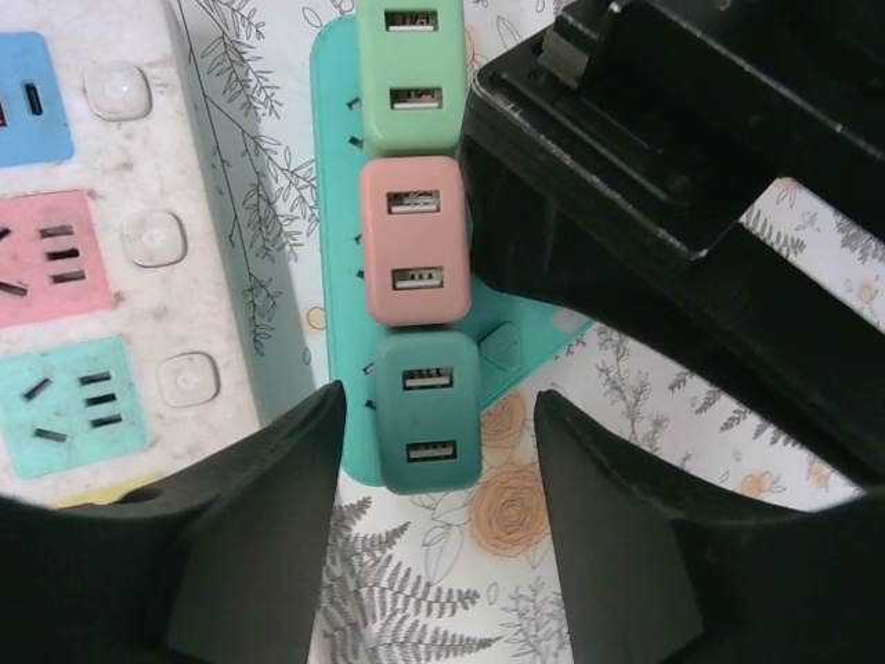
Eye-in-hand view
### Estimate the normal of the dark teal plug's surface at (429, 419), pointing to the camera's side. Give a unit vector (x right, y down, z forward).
(0.10, 0.14, -0.98)

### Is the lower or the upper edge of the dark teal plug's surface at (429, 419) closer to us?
upper

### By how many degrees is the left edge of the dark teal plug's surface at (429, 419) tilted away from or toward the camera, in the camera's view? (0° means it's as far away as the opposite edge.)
toward by 5 degrees

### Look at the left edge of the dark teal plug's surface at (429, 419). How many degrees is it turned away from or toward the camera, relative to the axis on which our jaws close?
toward by 6 degrees

